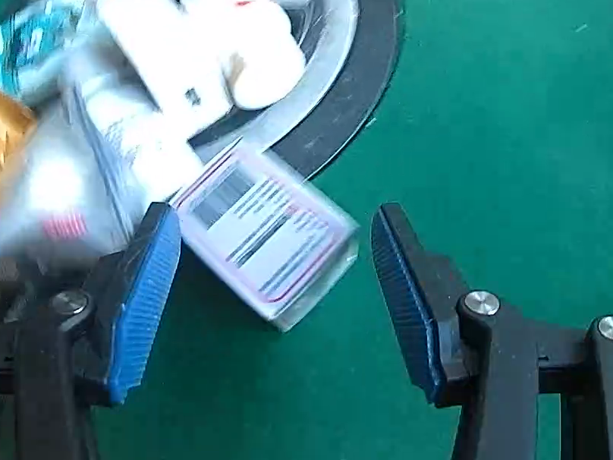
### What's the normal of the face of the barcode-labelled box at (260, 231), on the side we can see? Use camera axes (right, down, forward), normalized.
(-0.07, -0.37, -0.93)

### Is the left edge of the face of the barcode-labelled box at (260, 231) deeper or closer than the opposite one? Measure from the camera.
deeper

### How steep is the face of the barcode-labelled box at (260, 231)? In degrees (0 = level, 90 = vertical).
3°

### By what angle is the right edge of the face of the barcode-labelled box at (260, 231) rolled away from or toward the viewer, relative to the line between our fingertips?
8° toward

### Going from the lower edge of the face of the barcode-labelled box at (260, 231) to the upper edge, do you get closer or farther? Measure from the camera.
farther

